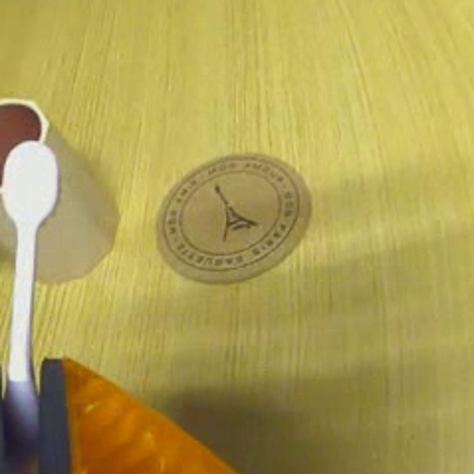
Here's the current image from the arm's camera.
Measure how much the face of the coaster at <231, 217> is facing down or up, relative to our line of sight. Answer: Up by 30 deg.
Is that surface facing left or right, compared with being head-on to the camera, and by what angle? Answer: Left by 21 deg.
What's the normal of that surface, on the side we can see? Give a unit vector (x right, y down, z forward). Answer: (-0.30, -0.45, -0.84)
